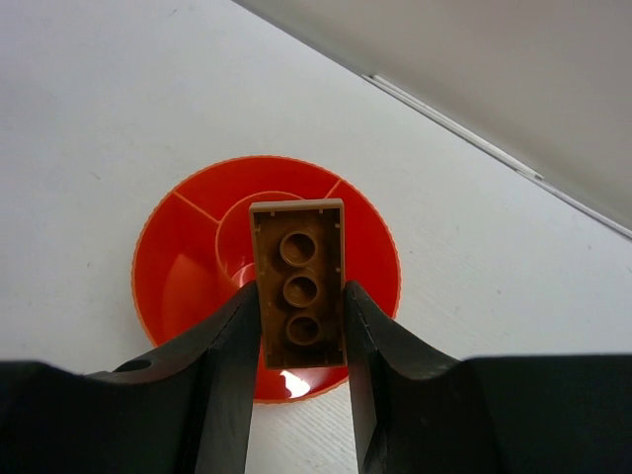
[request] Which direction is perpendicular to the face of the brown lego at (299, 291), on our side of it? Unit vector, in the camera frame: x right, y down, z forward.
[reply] x=0.08, y=0.25, z=-0.97
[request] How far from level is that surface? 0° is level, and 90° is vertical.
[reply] 42 degrees.
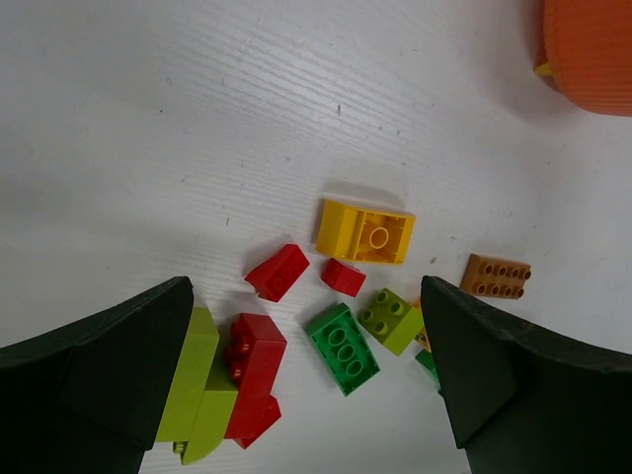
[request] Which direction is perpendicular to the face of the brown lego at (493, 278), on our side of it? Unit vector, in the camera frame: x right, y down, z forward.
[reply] x=0.39, y=0.22, z=-0.89
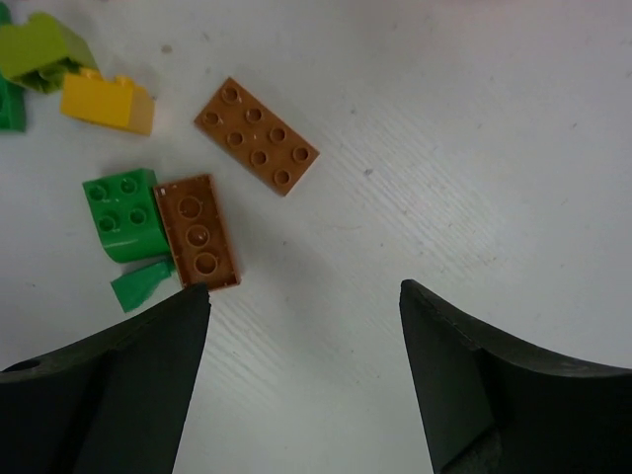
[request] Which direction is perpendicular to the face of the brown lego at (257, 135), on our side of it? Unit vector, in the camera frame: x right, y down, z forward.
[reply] x=0.02, y=0.16, z=-0.99
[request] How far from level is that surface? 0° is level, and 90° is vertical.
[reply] 4 degrees.
